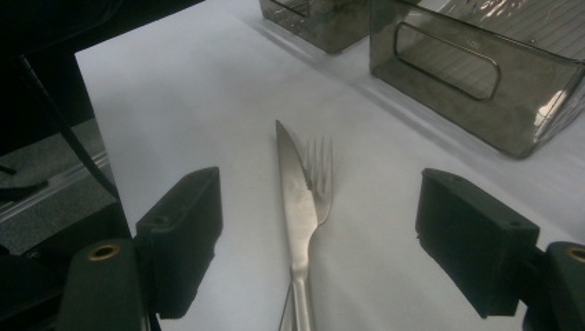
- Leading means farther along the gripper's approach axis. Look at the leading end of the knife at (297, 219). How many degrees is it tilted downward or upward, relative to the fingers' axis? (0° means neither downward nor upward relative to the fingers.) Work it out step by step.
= Ends: upper (287, 120); lower (308, 330)
Axis, lower to upper (right, down, forward): x=-0.08, y=-0.80, z=0.59
Fingers: x=-0.01, y=-0.31, z=0.95
Result: Upward by 35°
